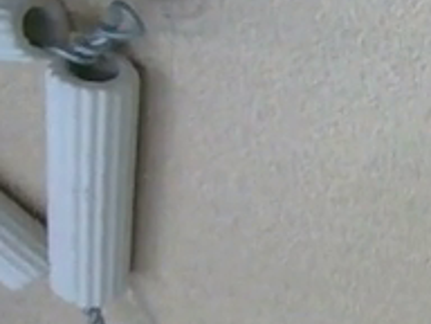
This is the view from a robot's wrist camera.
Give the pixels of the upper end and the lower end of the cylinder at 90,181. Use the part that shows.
95,54 and 84,309
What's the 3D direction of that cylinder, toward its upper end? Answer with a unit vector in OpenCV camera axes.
(0.09, -0.66, -0.75)
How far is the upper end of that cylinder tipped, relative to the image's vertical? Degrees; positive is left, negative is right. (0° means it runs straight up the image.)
-2
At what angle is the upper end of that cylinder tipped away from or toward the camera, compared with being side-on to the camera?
Toward by 51 deg
